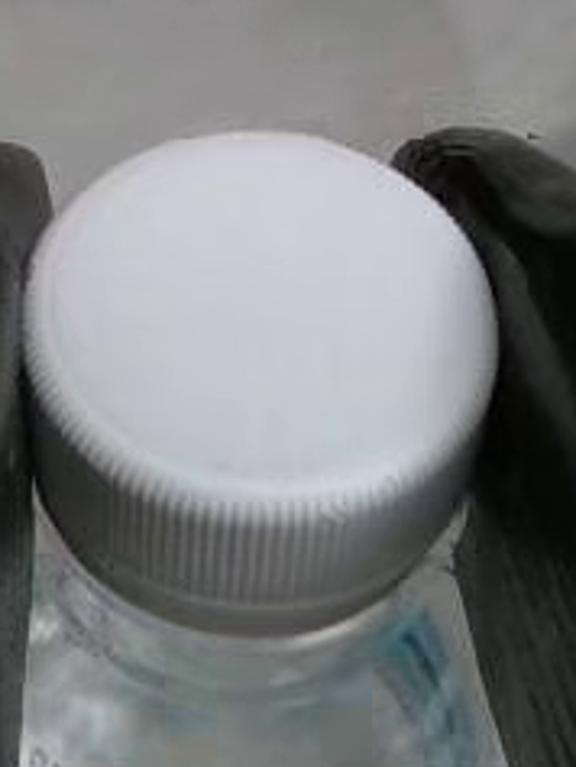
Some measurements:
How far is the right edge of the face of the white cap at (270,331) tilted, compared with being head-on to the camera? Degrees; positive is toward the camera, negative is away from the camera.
-2
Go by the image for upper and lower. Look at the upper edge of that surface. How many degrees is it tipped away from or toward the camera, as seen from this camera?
37 degrees away from the camera.
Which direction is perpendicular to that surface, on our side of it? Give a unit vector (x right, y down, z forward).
[0.04, -0.57, -0.82]
